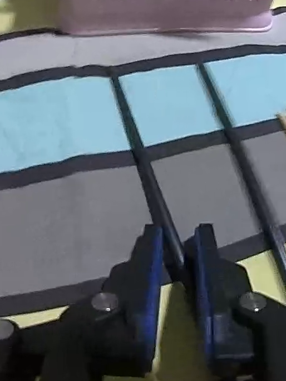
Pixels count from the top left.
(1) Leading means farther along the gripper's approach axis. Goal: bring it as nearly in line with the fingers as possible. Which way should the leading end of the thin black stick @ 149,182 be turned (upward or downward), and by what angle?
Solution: turn it down by 42°
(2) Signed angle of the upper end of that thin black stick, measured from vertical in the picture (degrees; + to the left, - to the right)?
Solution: 19
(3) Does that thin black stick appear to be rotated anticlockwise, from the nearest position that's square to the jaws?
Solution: yep
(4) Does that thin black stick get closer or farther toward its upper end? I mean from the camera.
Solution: farther
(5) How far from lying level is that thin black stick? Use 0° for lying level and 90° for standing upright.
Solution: 0°
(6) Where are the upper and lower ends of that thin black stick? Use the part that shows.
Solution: 111,68 and 191,295
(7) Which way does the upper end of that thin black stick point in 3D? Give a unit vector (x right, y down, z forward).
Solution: x=-0.29, y=-0.86, z=0.43
